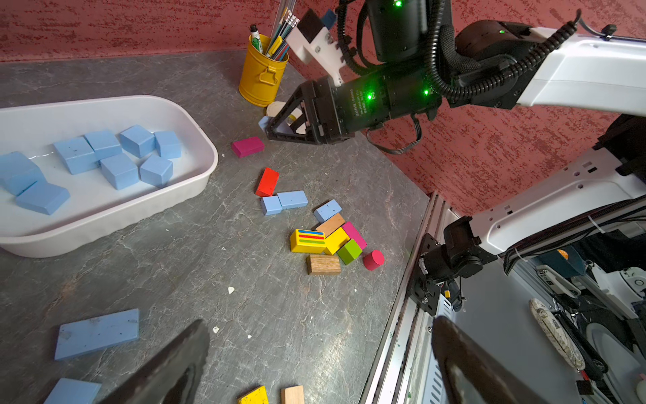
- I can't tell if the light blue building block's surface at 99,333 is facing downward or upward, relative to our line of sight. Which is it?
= up
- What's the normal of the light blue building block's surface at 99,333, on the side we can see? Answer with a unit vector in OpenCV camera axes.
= [0.46, -0.54, -0.70]
